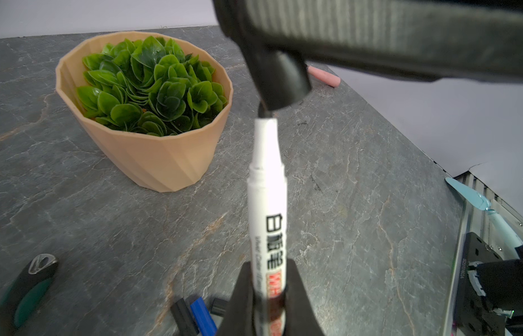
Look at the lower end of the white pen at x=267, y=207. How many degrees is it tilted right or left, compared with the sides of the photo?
0°
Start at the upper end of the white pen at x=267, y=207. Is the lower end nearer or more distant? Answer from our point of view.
More distant
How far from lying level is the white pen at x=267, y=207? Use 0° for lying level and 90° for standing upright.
44°
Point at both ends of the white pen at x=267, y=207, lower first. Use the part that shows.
x=268, y=335 and x=267, y=104
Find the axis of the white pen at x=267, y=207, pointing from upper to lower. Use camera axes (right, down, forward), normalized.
x=0.01, y=0.97, z=0.23
